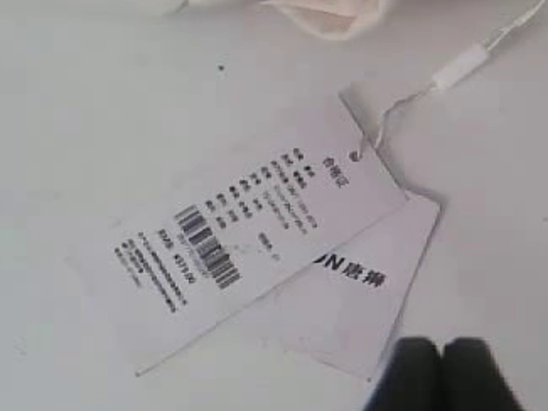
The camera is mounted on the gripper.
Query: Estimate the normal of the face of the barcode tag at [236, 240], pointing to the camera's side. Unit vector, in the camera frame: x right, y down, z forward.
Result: [-0.07, -0.20, -0.98]
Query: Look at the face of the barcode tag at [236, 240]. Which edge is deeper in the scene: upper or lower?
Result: Upper.
